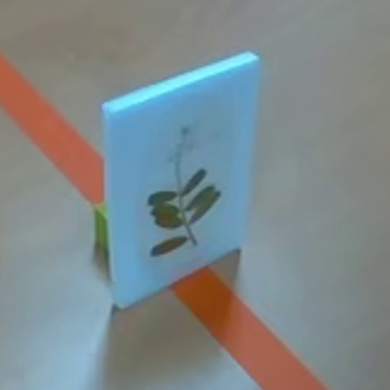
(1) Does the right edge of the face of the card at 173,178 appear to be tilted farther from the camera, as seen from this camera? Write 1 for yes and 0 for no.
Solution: 1
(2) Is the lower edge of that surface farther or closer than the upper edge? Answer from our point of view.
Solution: farther
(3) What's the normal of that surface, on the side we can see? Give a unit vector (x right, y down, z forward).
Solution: (0.57, 0.58, -0.58)
